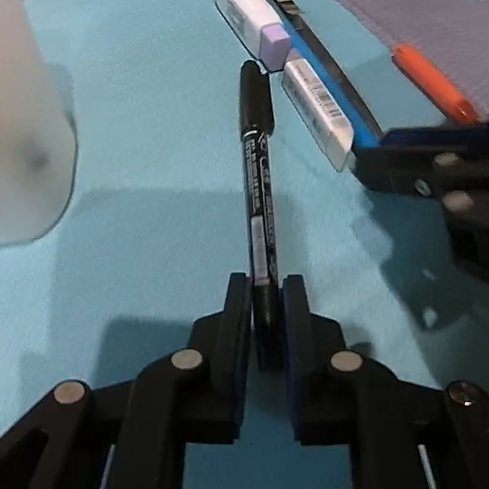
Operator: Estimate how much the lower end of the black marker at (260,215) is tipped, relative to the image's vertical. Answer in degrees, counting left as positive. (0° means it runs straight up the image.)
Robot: -4
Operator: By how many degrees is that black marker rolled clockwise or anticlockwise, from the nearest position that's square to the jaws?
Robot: 5° anticlockwise.
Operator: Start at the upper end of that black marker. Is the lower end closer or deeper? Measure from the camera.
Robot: Closer.
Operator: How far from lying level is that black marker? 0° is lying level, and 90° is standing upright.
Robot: 2°.
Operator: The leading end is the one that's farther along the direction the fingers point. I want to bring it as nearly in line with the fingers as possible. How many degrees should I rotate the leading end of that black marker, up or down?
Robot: Turn it 46° down.
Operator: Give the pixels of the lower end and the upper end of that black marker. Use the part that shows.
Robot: (270,370) and (251,60)
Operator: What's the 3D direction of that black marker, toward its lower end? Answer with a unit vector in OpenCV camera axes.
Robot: (0.04, 0.93, -0.36)
